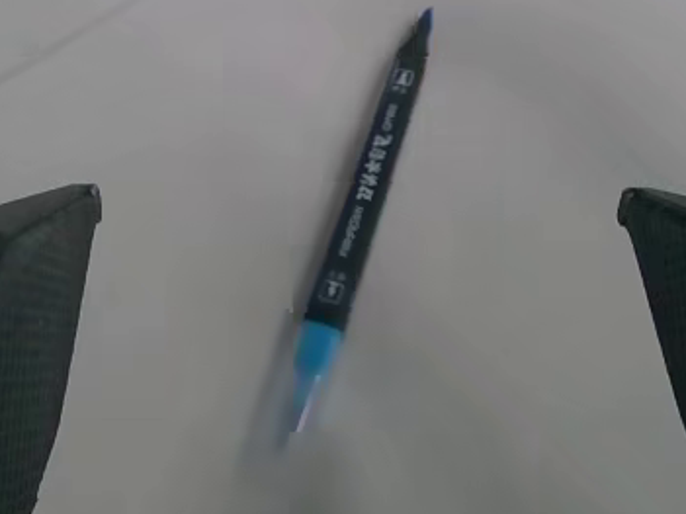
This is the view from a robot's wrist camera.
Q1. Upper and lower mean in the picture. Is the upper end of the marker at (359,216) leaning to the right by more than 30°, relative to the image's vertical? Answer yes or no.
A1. No.

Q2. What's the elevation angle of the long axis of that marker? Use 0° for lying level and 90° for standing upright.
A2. 1°.

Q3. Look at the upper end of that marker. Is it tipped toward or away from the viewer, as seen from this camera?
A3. Away.

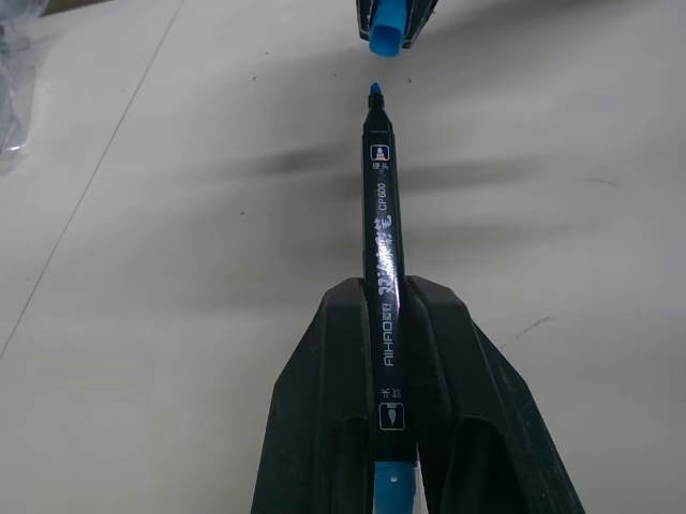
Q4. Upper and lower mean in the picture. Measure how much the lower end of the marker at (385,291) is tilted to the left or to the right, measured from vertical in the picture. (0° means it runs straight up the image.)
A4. 2° right.

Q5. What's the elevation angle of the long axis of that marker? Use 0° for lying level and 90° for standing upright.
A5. 3°.

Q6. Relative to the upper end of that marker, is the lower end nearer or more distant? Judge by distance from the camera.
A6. Nearer.

